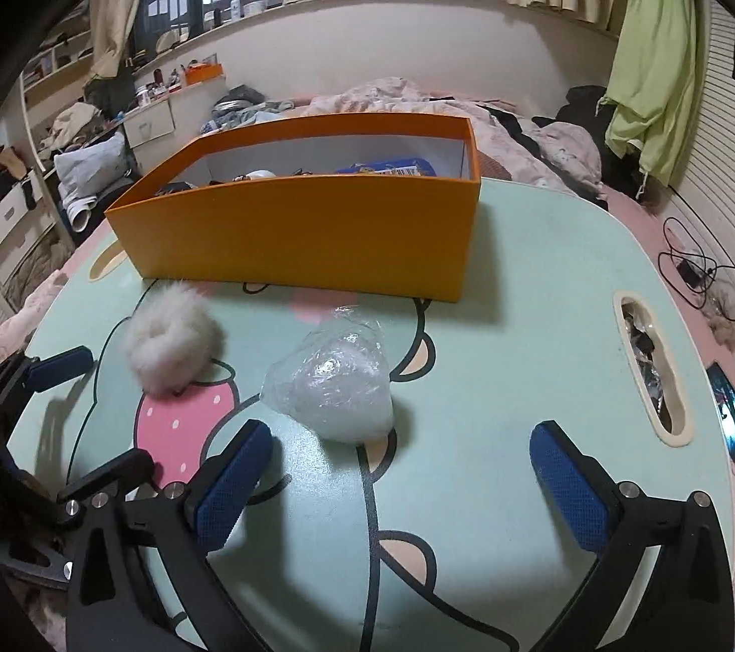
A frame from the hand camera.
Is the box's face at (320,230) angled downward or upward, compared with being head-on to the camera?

Down.

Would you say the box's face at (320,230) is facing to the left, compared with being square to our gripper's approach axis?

Yes.

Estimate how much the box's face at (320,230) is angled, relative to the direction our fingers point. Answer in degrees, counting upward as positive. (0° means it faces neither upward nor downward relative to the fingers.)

-41

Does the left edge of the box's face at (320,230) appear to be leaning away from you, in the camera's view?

Yes.

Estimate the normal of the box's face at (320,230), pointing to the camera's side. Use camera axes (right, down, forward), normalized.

(-0.21, 0.80, -0.56)

